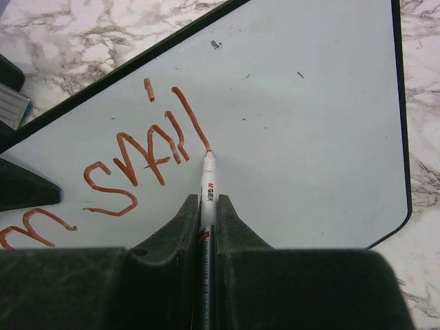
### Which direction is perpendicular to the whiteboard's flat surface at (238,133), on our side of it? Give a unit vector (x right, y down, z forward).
[0.25, 0.48, -0.84]

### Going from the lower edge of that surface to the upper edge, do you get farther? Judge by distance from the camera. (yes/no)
no

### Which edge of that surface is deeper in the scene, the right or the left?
right

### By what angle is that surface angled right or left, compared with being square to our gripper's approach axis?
16° right

